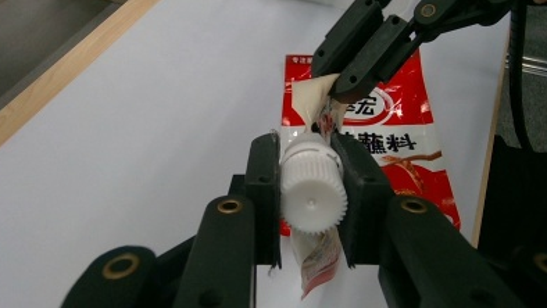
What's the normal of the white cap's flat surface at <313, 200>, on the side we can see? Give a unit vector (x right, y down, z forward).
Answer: x=-0.08, y=0.29, z=-0.95
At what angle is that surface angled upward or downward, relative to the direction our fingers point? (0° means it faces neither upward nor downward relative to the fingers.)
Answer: 3° up
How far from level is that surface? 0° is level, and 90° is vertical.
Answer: 47°
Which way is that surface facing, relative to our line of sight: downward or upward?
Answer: Down
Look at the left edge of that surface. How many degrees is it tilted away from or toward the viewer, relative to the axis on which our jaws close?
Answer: 4° away
